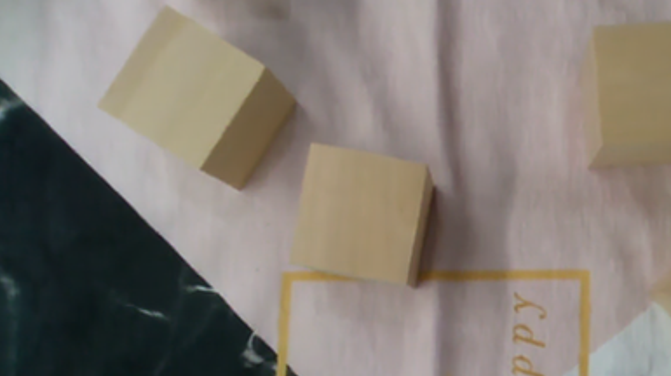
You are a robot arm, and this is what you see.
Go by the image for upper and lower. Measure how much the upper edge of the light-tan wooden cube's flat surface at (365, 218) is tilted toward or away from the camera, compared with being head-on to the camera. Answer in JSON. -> {"direction": "away", "degrees": 8}
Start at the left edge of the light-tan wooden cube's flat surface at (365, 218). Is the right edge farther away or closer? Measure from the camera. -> Closer
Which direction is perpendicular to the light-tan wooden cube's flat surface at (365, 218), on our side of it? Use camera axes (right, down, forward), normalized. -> (-0.19, -0.17, -0.97)
